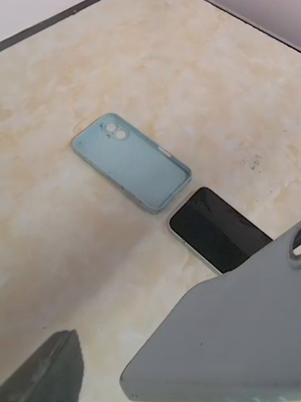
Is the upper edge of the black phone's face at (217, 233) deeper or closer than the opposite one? deeper
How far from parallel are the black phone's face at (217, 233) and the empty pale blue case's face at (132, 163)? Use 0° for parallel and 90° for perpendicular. 2°
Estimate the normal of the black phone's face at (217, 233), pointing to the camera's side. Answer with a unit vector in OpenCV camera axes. (0.03, -0.53, -0.85)
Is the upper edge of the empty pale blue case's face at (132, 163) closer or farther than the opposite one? farther
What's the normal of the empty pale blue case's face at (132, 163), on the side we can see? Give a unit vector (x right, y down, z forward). (0.02, -0.55, -0.83)
